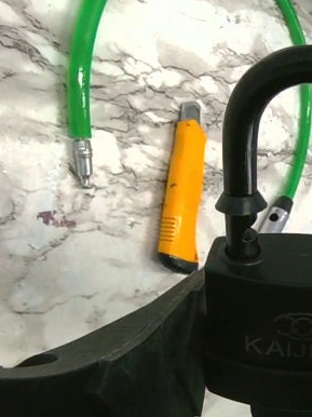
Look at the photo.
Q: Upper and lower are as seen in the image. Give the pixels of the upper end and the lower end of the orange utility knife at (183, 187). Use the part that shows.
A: (193, 102) and (174, 272)
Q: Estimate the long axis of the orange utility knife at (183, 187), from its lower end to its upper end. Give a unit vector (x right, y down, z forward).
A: [0.12, -0.99, 0.07]
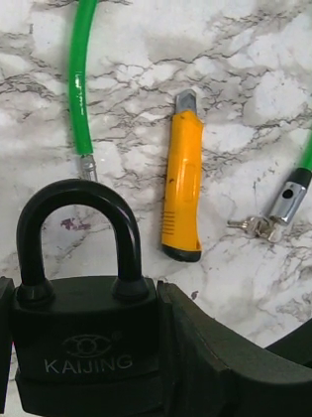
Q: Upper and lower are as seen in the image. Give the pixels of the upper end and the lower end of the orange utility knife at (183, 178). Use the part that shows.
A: (189, 90) and (178, 260)
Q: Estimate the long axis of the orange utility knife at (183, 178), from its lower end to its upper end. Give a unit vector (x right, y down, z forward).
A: [0.05, -1.00, -0.06]
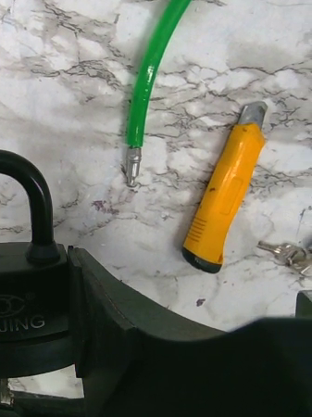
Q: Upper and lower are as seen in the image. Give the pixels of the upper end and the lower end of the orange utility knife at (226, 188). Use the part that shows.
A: (261, 102) and (194, 267)
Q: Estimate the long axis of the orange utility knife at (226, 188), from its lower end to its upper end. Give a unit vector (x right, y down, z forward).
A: [0.32, -0.94, -0.12]
